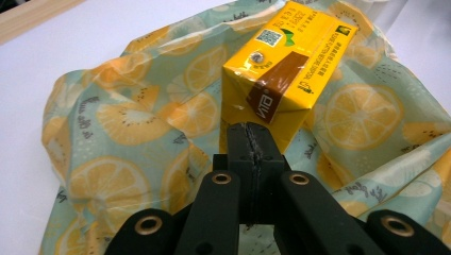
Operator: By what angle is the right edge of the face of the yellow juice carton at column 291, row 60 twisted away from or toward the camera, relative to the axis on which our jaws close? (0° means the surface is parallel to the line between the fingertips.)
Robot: away from the camera by 2°
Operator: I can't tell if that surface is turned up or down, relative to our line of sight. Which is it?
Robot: up
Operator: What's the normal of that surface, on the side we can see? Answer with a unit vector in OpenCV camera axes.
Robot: [0.04, -0.49, -0.87]
